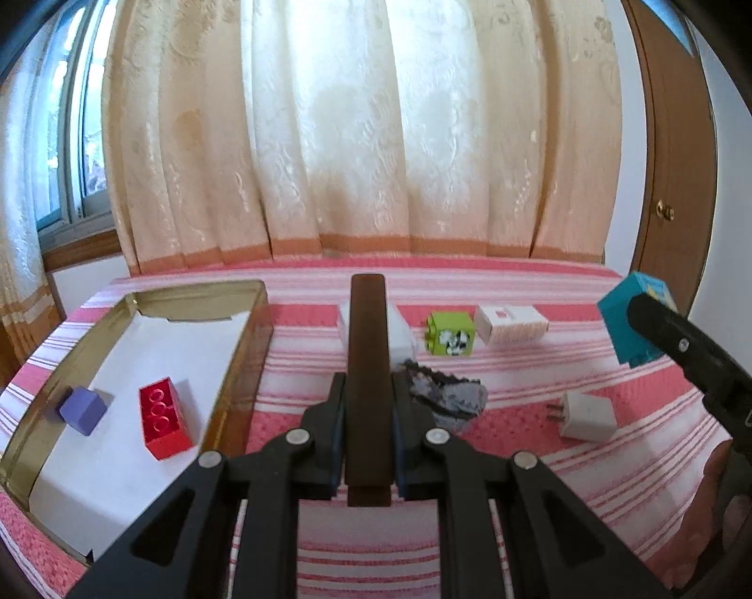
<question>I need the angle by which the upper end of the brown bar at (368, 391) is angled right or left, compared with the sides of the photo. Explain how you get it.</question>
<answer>Ends: upper (368, 274); lower (368, 506)
Result: 0 deg</answer>
